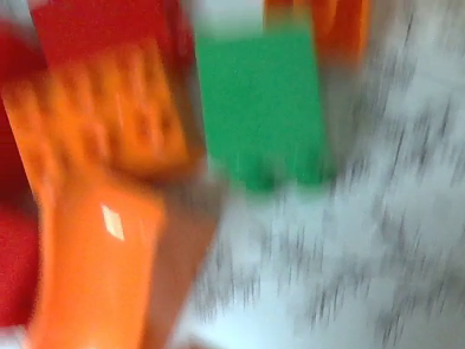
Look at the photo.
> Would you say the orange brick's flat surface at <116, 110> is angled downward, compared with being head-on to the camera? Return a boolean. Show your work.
Normal (right, down, forward): [-0.29, -0.30, -0.91]
Result: false
